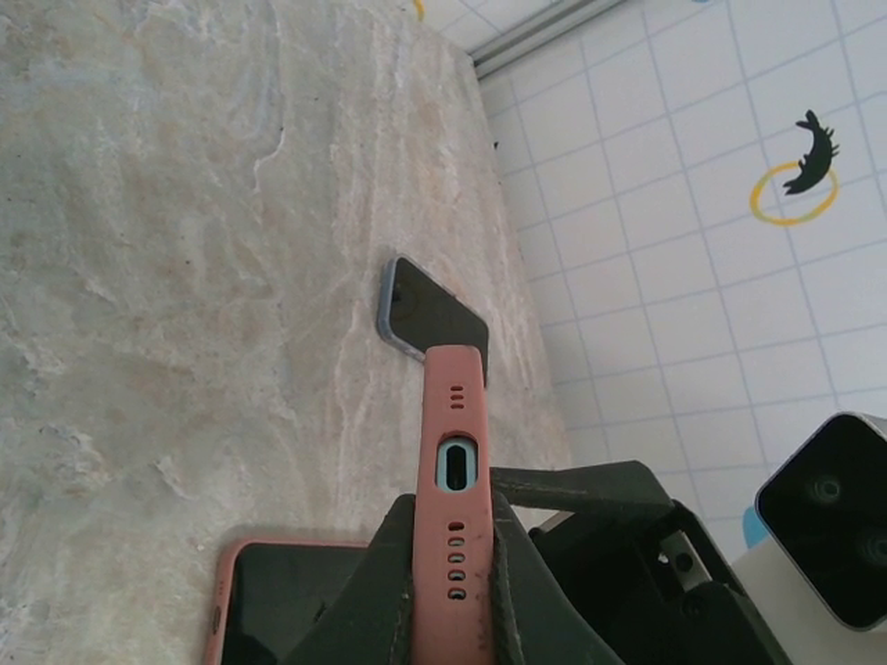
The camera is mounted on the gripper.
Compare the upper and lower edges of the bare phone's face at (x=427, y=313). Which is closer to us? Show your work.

Normal (right, down, forward): x=0.82, y=-0.18, z=-0.54
Result: lower

